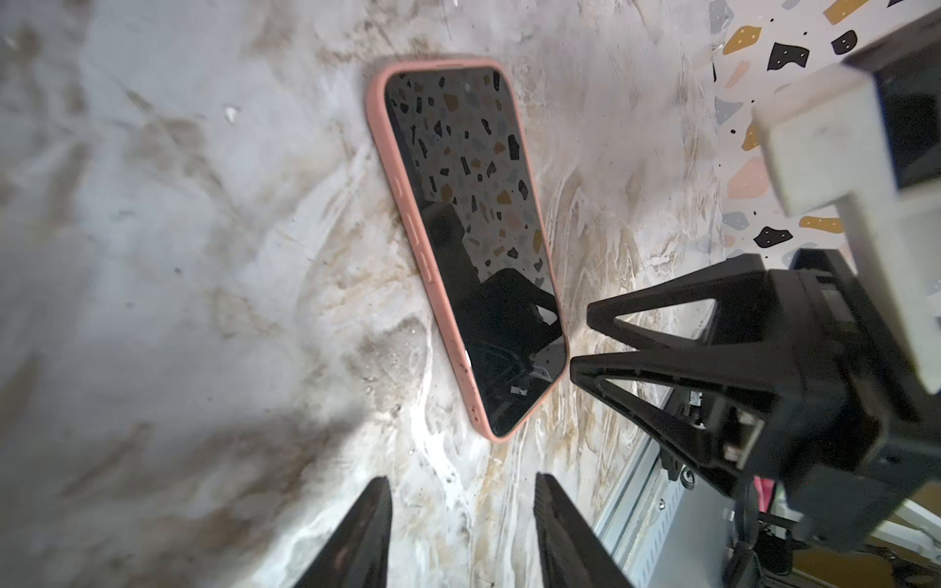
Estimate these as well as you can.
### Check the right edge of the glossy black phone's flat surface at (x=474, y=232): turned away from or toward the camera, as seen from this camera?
away

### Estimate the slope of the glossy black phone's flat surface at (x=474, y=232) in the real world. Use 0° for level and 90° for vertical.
1 degree

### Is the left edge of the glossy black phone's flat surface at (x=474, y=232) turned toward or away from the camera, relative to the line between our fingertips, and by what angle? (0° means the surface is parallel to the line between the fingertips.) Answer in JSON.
{"direction": "toward", "degrees": 42}

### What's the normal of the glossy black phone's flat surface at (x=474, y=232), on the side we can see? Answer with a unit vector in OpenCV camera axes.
[0.69, -0.01, -0.72]

